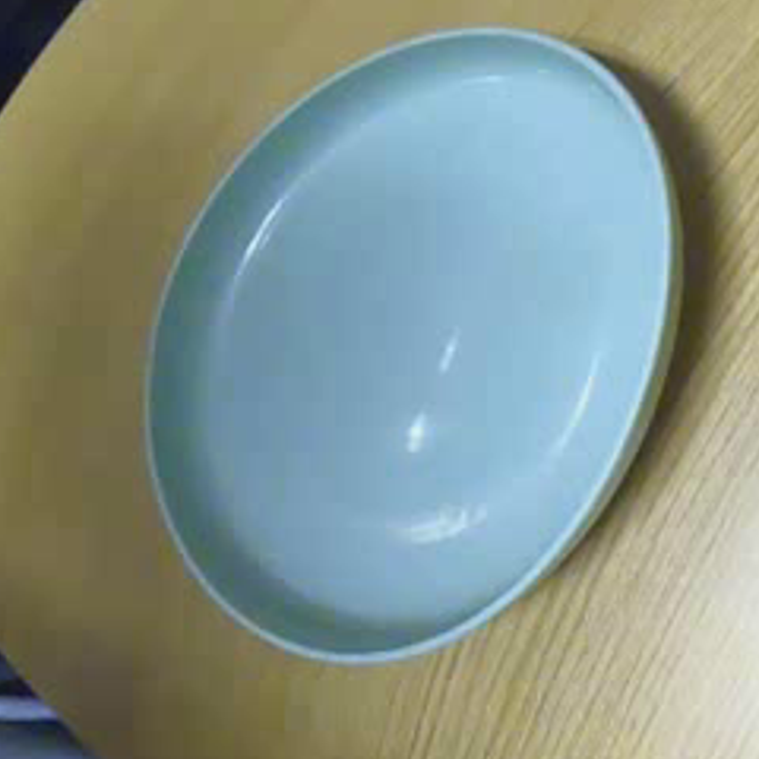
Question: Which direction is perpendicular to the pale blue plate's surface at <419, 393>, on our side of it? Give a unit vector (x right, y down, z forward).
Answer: [-0.62, -0.12, -0.78]

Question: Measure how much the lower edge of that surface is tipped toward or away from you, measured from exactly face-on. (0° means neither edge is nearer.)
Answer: Toward by 7°

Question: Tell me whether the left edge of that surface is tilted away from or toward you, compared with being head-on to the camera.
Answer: Away

